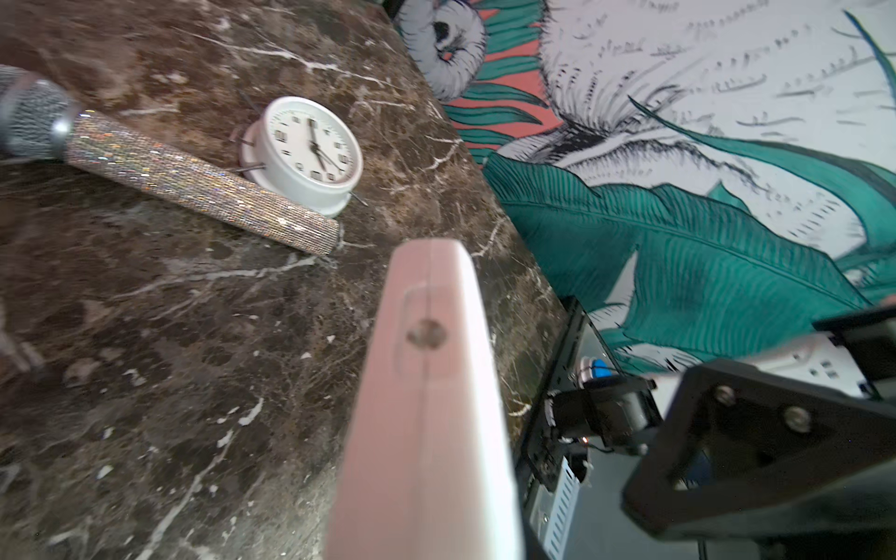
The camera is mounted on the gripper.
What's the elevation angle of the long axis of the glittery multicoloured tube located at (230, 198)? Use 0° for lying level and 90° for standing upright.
2°
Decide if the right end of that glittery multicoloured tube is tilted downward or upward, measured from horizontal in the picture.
Downward
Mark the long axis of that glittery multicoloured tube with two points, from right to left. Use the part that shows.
(337, 244) and (69, 130)
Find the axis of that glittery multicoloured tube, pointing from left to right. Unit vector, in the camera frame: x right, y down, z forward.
[0.72, 0.30, 0.63]
